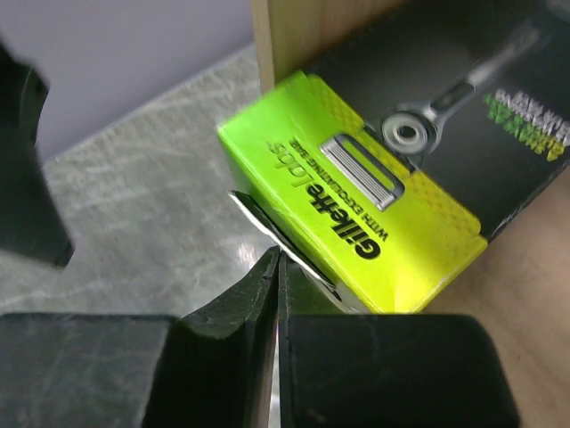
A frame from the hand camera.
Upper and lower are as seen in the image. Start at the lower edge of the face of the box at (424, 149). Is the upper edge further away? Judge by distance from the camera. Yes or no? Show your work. Normal (right, down, forward): x=-0.04, y=-0.37, z=-0.93
Result: Yes.
